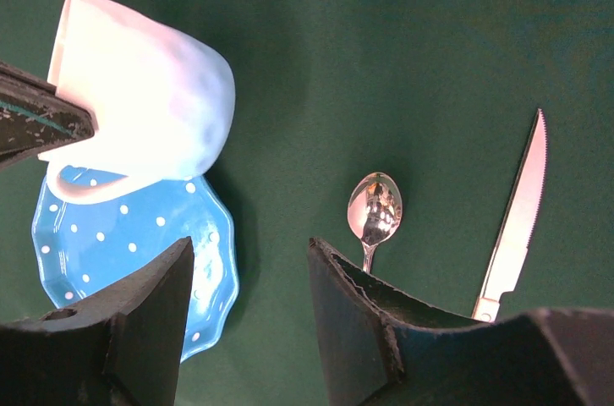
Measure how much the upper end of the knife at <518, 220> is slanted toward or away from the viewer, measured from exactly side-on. 8° toward
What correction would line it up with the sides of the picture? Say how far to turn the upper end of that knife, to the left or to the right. turn it 16° left
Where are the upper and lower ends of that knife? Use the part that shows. <549, 110> and <487, 323>
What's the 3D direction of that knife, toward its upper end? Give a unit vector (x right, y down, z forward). x=0.16, y=-0.97, z=-0.18
